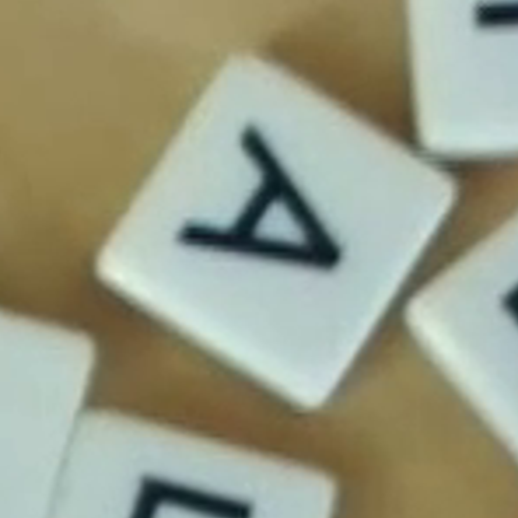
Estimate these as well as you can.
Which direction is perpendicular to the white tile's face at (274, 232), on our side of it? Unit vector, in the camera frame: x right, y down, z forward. x=0.11, y=-0.22, z=-0.97
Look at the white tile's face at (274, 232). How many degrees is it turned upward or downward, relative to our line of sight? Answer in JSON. {"direction": "up", "degrees": 13}
